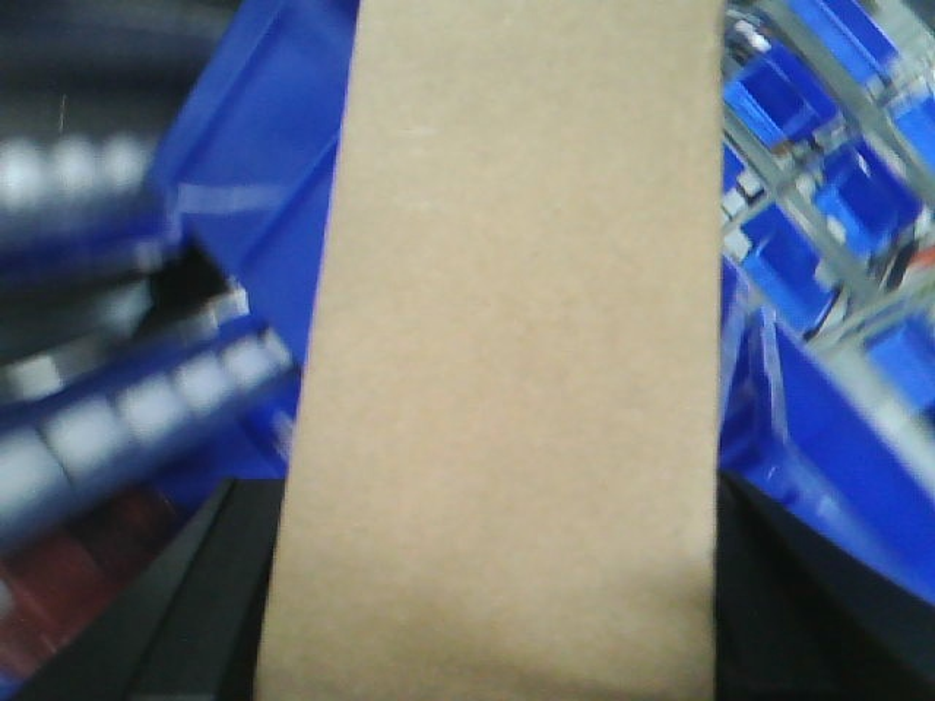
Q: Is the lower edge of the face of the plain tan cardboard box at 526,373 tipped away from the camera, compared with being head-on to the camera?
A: No.
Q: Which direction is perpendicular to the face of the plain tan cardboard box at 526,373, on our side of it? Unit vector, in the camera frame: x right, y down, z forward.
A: x=-0.08, y=-0.20, z=-0.98
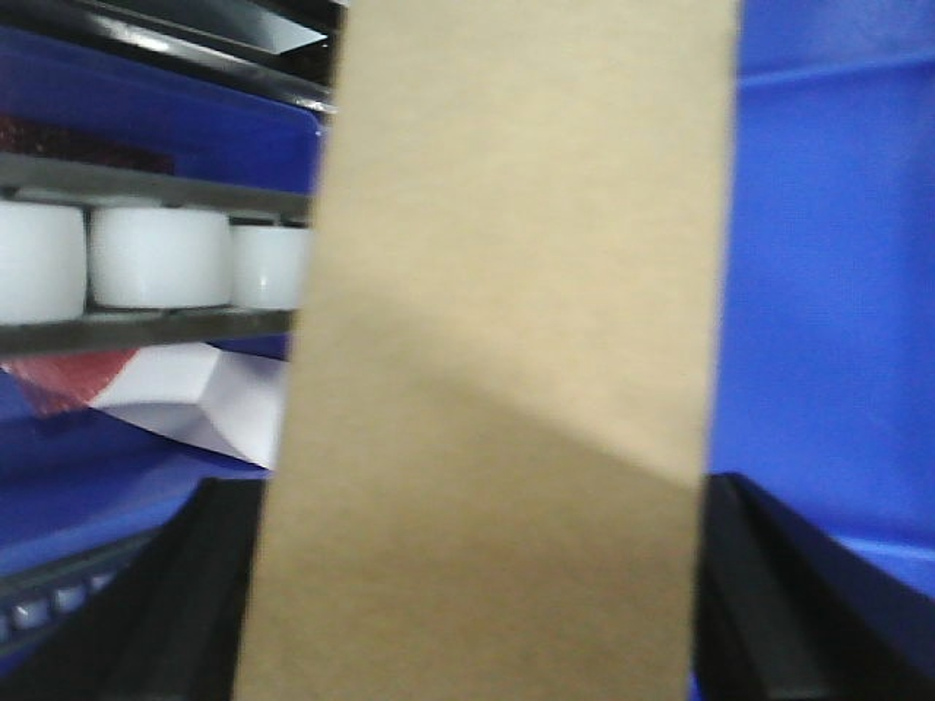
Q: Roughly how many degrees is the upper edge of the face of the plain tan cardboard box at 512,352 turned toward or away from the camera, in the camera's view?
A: 4° away.
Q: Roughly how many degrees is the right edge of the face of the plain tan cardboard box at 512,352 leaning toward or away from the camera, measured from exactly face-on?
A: 3° toward.
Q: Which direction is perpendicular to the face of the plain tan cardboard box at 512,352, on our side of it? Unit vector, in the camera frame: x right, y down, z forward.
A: x=-0.12, y=-0.08, z=-0.99
